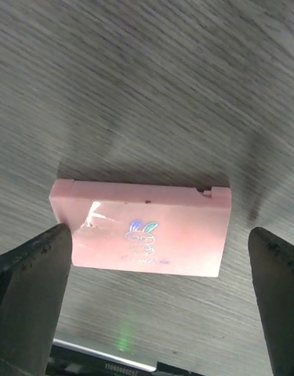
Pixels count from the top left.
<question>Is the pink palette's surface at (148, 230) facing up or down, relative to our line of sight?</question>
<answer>Down.</answer>
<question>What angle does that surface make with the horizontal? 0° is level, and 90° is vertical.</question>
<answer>2°.</answer>
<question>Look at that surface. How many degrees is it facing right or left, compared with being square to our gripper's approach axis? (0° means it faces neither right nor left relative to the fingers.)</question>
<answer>4° left.</answer>
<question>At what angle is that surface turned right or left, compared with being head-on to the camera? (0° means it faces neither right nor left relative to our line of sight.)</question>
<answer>9° left.</answer>
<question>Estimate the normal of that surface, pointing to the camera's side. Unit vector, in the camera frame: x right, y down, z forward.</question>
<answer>x=-0.11, y=0.69, z=-0.72</answer>
